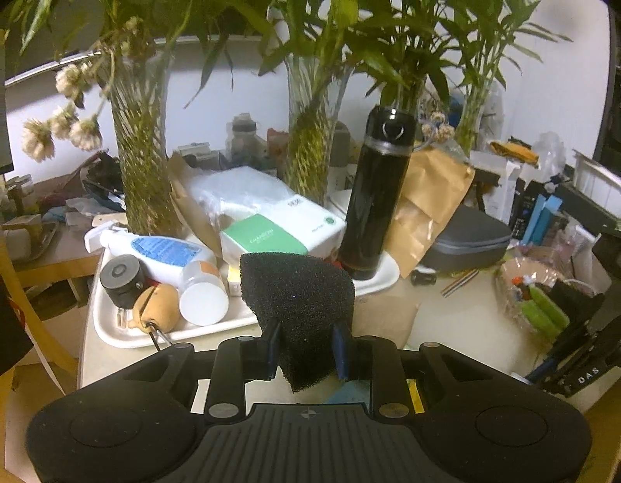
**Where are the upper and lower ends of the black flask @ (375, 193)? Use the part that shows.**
(395, 107) and (352, 279)

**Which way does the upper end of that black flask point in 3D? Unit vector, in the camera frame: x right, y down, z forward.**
[0.14, -0.83, -0.53]

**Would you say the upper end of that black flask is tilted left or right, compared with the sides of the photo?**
Right.

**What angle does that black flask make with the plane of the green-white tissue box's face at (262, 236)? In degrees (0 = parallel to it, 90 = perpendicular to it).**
80 degrees.

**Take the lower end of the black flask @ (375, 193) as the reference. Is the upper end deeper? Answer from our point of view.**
No.

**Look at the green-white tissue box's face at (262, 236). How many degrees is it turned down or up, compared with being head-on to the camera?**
Up by 48 degrees.

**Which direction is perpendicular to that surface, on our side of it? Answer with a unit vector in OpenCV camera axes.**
[0.14, -0.73, -0.67]

